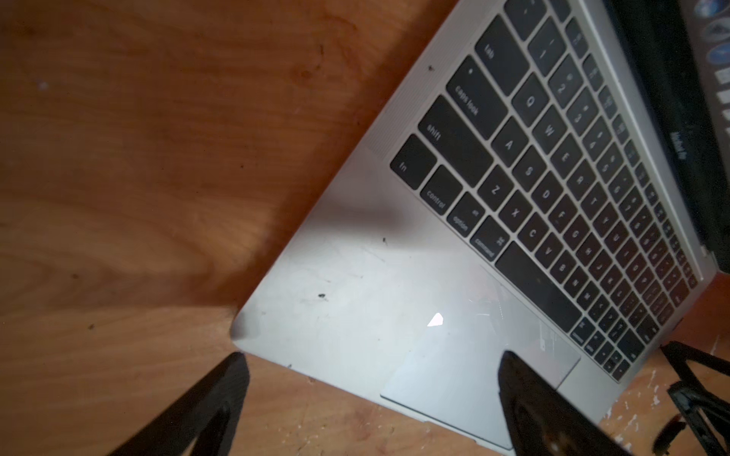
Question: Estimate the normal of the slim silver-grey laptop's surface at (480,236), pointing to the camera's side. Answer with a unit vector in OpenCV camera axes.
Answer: x=0.28, y=0.29, z=-0.91

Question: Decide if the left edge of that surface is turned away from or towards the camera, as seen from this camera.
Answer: towards the camera

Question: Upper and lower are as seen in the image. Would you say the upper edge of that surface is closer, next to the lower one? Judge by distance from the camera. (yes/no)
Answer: yes

